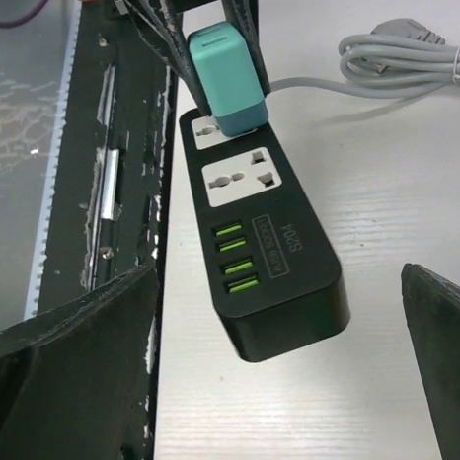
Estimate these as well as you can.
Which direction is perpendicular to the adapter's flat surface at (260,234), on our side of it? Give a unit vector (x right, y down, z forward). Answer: [-0.29, -0.67, -0.68]
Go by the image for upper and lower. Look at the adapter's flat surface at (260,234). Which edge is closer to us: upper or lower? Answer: The lower edge
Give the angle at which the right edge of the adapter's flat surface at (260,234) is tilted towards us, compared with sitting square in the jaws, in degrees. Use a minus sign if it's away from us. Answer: 12
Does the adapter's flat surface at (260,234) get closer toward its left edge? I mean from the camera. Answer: Nope
